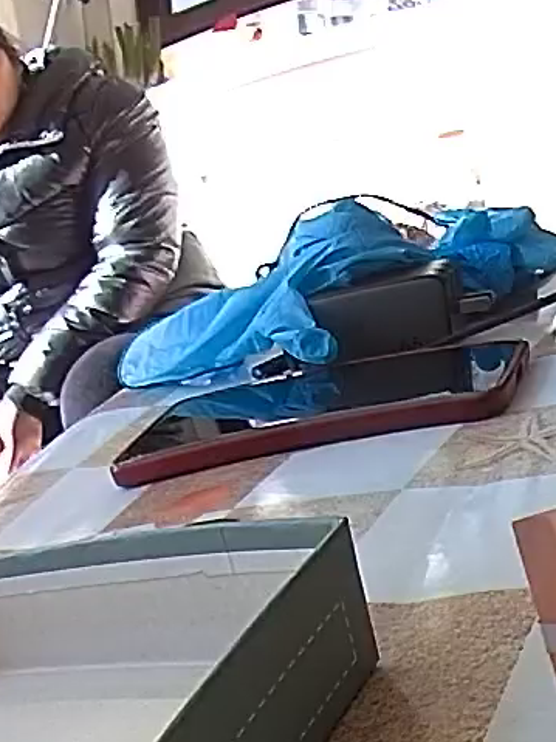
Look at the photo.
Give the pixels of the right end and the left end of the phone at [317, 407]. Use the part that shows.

[530, 376] and [109, 458]

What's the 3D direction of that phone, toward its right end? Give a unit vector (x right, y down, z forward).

[0.91, -0.15, -0.39]

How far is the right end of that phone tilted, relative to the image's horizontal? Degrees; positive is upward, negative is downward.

11

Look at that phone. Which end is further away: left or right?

The left end

